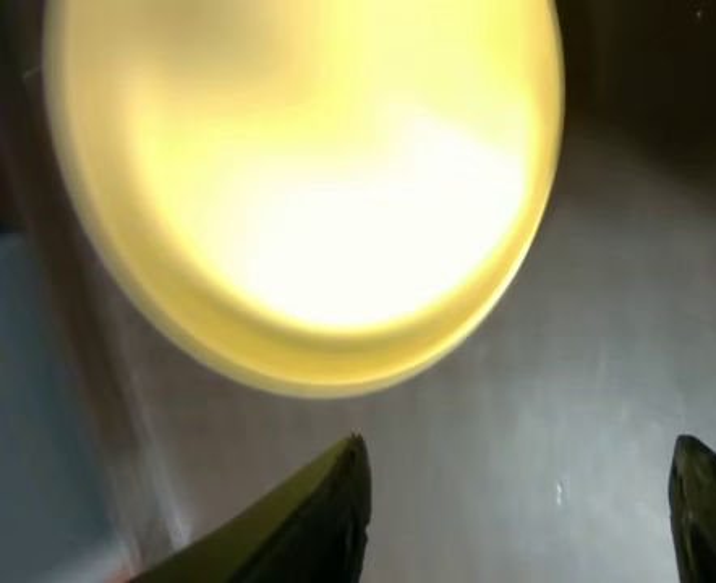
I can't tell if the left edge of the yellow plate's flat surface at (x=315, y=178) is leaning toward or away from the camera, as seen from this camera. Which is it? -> away
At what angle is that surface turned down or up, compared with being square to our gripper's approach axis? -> 11 degrees up
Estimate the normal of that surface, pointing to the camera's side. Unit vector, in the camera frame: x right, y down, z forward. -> (-0.53, 0.23, -0.82)
